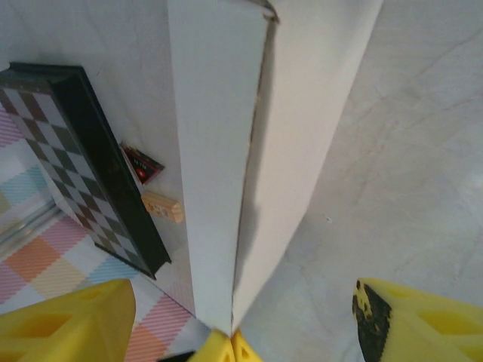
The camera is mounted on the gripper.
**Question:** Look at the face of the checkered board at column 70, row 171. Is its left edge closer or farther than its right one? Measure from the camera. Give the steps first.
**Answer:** Normal (right, down, forward): x=-0.52, y=0.58, z=-0.63
Result: farther

